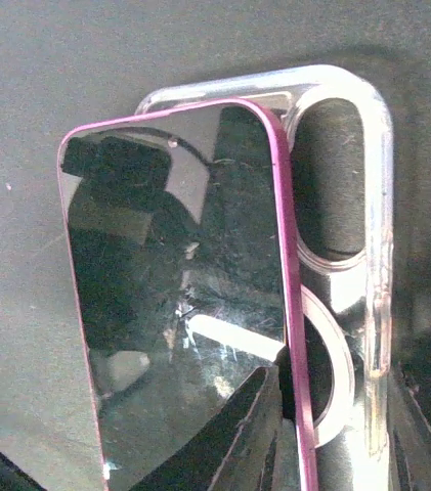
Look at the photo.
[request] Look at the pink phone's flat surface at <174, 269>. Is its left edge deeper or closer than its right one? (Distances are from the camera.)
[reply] deeper
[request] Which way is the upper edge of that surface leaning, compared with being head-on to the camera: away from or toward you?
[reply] toward
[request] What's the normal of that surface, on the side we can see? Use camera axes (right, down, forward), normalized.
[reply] x=-0.63, y=0.13, z=-0.77
